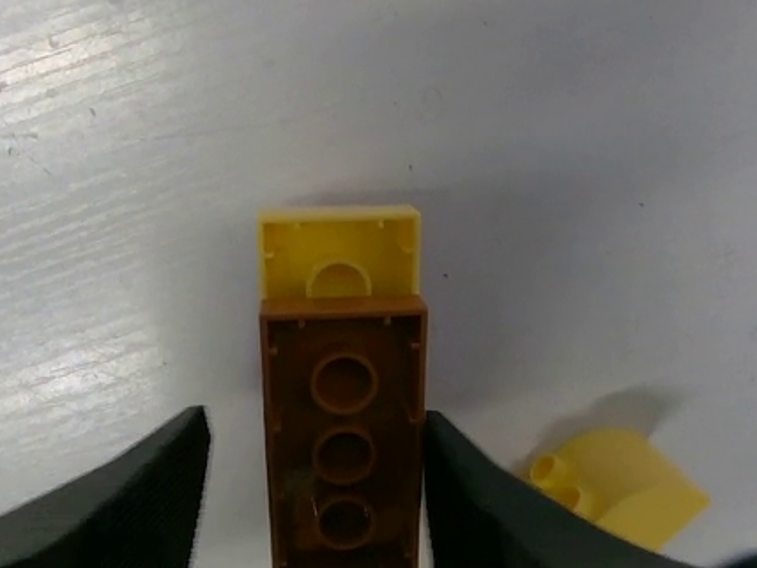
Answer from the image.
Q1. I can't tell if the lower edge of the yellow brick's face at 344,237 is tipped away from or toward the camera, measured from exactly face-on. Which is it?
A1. Away

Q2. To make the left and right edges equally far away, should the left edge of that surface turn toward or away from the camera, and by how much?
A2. Turn it away from the camera by 5°

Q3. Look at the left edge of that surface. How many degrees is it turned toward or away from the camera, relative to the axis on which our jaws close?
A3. Toward by 5°

